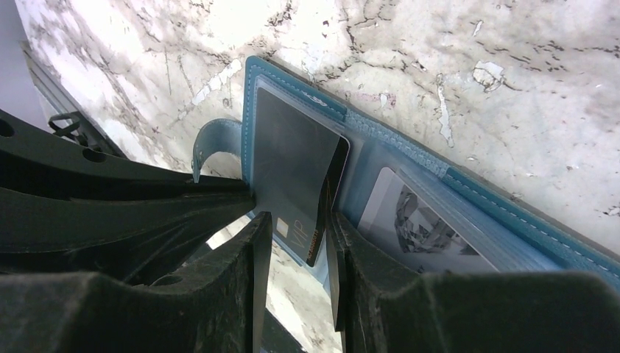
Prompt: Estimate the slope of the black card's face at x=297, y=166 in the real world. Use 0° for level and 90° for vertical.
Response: 1 degree

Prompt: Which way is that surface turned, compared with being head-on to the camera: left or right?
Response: left

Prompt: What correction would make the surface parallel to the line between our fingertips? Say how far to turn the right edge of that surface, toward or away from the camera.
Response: turn it 42 degrees away from the camera

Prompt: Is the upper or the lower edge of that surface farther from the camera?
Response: the lower edge

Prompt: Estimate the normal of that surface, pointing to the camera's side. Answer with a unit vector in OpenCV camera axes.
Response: x=-0.67, y=0.34, z=-0.66

